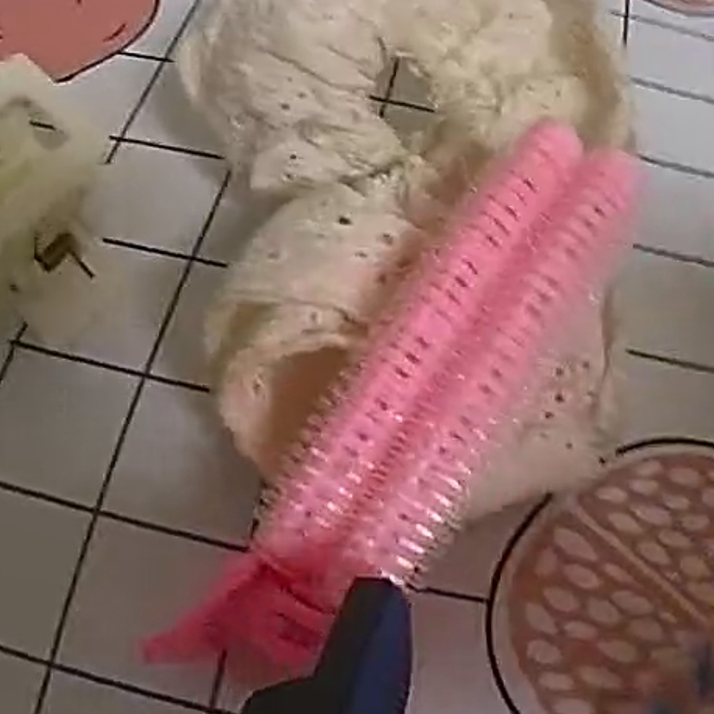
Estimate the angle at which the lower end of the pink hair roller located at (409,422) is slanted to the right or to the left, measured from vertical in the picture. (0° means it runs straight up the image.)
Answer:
left by 35 deg
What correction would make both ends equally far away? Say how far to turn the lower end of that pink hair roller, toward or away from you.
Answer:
turn it away from me by 8 deg
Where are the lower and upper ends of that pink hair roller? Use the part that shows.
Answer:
(218,707) and (608,141)
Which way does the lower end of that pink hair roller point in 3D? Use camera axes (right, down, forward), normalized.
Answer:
x=-0.58, y=0.80, z=-0.14
